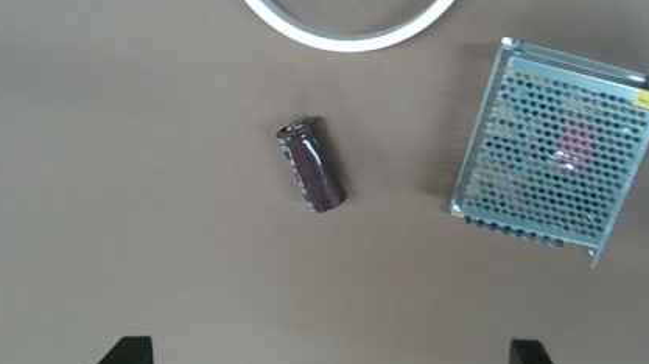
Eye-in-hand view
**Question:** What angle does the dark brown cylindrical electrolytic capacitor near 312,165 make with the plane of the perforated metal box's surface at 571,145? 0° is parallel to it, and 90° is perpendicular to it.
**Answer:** 7 degrees

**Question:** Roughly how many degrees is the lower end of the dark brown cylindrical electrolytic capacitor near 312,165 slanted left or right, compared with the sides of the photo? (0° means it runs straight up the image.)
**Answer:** Right by 24 degrees

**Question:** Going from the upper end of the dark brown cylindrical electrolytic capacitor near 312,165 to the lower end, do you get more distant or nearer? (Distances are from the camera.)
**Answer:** More distant

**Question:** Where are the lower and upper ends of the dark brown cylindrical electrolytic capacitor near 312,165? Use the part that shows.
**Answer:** 331,208 and 293,122

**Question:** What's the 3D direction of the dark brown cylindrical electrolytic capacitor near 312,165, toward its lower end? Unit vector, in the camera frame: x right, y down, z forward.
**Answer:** (0.40, 0.89, 0.21)

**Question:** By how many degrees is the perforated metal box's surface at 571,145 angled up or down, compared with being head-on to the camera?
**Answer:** Down by 21 degrees

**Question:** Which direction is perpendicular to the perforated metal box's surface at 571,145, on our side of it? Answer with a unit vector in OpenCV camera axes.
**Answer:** (-0.13, 0.40, -0.91)

